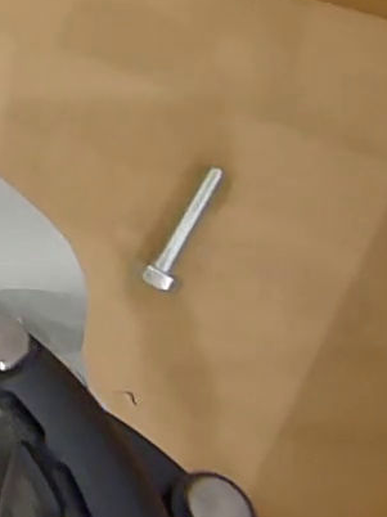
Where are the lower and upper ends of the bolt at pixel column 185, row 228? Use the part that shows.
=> column 151, row 287 and column 219, row 167
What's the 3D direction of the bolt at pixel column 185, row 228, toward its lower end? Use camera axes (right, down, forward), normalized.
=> x=-0.49, y=0.87, z=-0.01
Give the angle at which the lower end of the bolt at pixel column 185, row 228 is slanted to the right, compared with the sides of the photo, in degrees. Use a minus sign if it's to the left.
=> -29
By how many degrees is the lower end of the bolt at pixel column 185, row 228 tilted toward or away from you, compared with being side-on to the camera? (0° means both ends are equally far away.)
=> toward by 3 degrees
